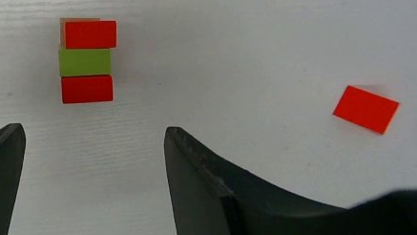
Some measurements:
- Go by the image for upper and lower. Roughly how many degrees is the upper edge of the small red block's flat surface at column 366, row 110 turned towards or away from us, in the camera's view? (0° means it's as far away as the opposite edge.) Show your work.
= Normal (right, down, forward): (-0.37, -0.06, -0.93)
Result: 4 deg away
